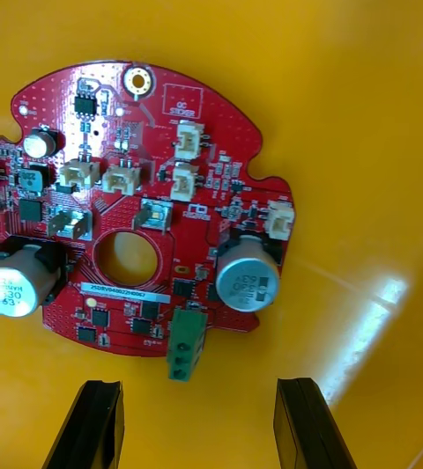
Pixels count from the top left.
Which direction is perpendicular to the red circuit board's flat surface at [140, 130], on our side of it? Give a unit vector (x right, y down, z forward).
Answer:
[-0.03, 0.40, -0.92]
